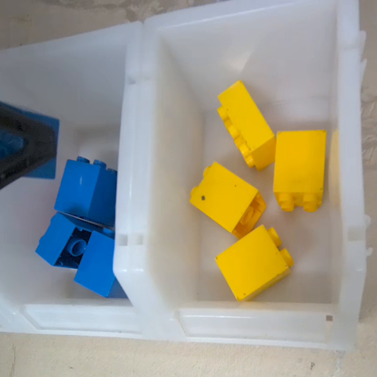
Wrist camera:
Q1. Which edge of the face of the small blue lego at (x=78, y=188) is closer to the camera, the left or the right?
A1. The right edge

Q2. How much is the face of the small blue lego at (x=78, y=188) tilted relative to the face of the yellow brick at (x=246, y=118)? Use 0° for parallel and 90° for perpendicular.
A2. 2°

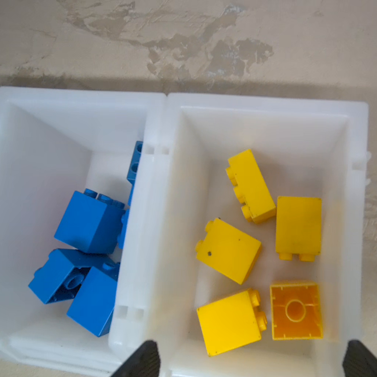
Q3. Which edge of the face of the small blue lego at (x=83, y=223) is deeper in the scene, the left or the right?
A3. The left edge

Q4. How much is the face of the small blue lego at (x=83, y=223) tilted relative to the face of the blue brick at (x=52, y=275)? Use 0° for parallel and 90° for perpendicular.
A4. 1°

